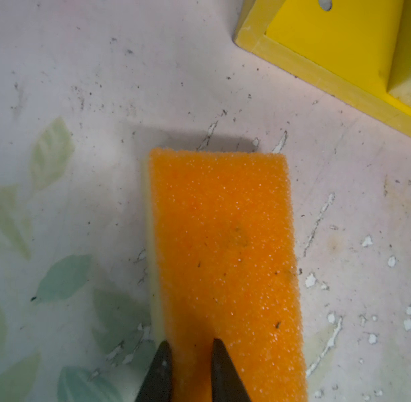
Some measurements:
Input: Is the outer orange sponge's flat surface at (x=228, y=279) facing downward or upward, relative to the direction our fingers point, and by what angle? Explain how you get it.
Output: Normal (right, down, forward): (0.28, -0.20, -0.94)
Fingers: (-0.07, -0.38, 0.92)
Result: Up by 34°
